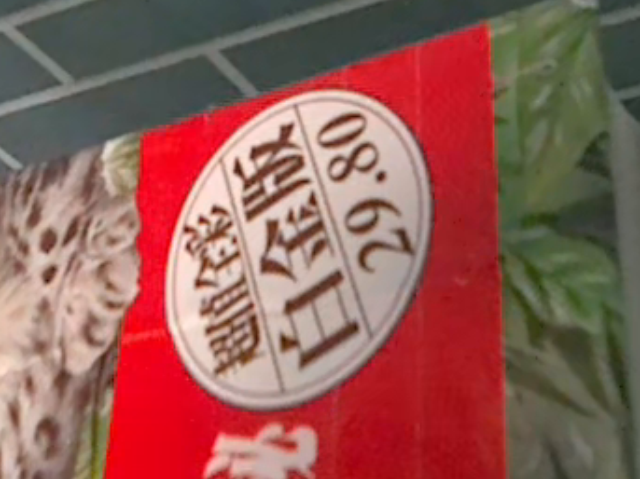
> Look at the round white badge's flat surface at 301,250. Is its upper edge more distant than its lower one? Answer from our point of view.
Yep.
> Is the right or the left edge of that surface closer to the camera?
The right edge.
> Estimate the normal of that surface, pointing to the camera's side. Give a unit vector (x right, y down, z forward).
(-0.55, -0.38, -0.75)
